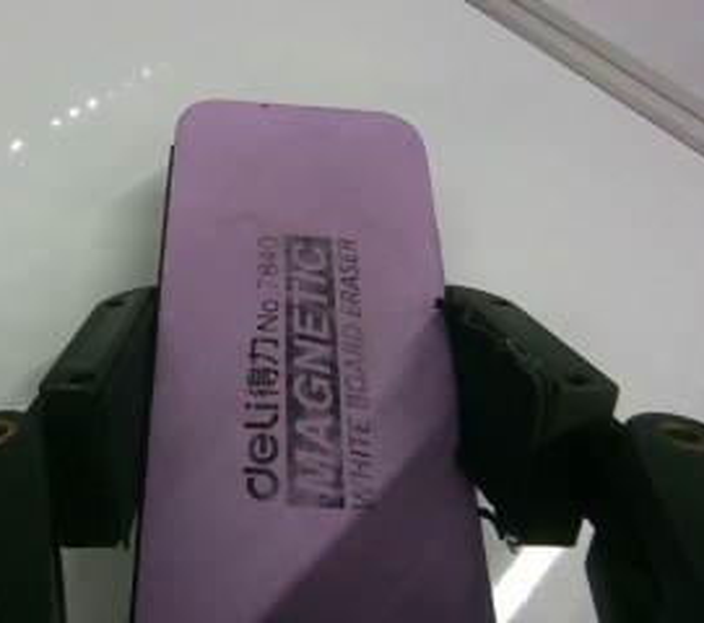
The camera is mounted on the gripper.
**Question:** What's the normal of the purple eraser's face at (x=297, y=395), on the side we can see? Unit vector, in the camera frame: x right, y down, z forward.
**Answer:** [0.25, -0.40, -0.88]

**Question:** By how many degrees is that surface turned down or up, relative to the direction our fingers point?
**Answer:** up by 41°

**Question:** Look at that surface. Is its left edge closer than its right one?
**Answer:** yes

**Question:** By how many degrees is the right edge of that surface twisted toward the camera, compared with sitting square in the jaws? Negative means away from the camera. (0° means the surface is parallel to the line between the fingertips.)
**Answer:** -5

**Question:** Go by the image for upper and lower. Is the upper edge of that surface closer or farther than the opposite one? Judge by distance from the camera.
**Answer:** farther

